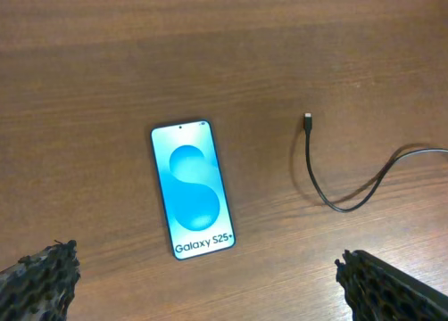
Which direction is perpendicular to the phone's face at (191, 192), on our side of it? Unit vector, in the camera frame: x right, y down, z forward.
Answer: [0.22, -0.16, -0.96]
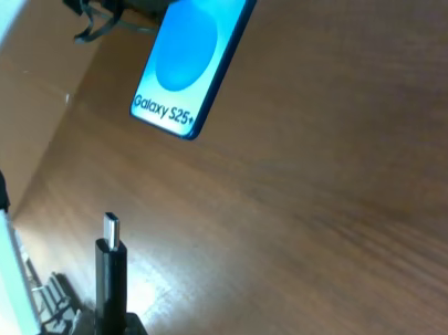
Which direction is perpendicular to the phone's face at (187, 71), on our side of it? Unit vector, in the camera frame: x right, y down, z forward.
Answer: [-0.55, -0.20, -0.81]
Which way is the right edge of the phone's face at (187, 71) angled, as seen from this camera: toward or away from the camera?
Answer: toward the camera
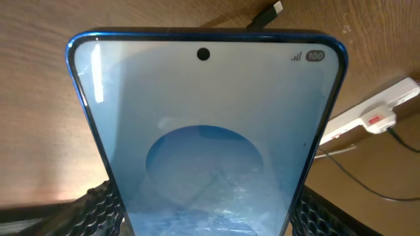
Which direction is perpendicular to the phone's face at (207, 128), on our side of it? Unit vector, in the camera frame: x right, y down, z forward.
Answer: [-0.04, 0.53, -0.85]
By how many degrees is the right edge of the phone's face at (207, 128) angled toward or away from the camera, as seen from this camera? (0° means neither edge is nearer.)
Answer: toward the camera by 4 degrees
